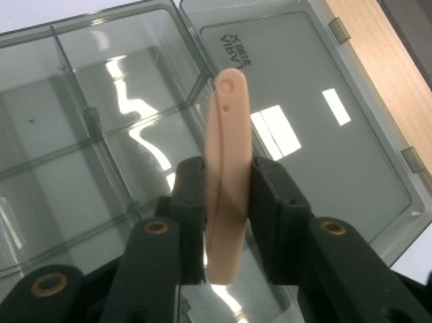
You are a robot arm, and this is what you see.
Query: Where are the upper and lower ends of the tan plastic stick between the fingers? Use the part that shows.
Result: <232, 69> and <222, 284>
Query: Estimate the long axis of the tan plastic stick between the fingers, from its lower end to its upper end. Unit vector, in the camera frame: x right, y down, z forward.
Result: [0.03, -0.96, -0.28]
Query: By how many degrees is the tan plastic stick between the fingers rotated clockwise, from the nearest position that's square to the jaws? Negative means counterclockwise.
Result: 0
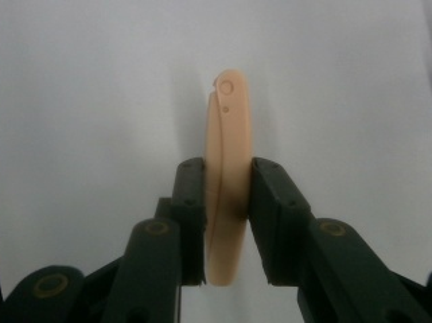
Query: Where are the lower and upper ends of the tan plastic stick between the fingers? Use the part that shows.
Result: <223, 285> and <231, 70>
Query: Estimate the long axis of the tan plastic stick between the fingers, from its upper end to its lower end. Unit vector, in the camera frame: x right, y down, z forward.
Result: [-0.03, 0.99, 0.15]
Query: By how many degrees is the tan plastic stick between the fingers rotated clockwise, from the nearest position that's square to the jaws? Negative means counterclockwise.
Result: 1
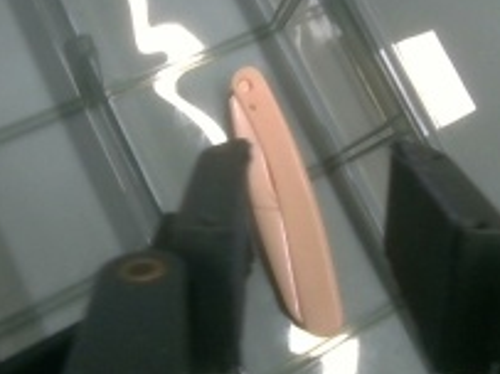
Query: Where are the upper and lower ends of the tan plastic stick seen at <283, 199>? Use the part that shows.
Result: <247, 67> and <321, 337>
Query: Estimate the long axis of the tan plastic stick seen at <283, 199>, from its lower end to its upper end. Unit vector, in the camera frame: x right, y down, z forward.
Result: [-0.26, -0.96, 0.02]
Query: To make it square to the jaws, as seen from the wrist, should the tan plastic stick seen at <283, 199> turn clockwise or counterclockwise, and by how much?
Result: turn it 17 deg CW
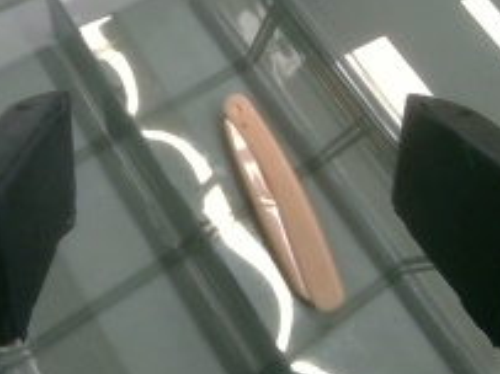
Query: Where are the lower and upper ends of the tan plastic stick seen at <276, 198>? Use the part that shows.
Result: <328, 311> and <230, 96>
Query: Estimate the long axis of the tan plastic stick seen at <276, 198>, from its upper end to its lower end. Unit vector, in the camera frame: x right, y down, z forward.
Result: [0.40, 0.91, -0.05]
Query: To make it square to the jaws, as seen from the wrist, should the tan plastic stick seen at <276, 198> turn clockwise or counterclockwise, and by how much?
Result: turn it 27 deg CW
